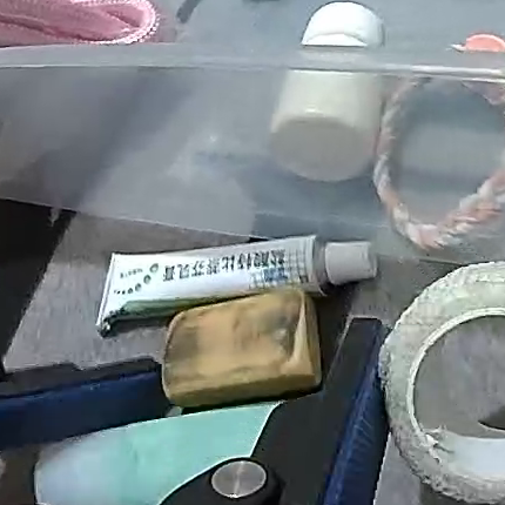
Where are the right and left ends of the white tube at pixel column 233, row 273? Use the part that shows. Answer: column 374, row 251 and column 92, row 294
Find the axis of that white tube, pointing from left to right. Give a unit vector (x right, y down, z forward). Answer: [0.91, -0.15, -0.39]
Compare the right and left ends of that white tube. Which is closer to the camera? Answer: Right.
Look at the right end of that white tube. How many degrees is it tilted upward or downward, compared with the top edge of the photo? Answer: Up by 9°.
